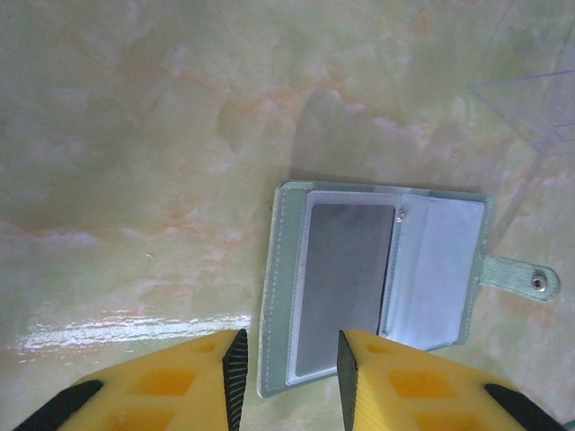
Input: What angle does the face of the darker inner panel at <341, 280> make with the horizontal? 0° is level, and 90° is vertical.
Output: 1°
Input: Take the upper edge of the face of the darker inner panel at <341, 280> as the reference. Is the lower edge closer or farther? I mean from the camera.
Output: farther
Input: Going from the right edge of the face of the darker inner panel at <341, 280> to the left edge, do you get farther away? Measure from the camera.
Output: nope
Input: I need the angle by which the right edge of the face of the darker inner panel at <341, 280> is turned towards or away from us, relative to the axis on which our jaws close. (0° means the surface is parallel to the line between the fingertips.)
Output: away by 29°
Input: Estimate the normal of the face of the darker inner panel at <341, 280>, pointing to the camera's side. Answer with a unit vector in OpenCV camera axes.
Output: (0.47, 0.17, -0.87)
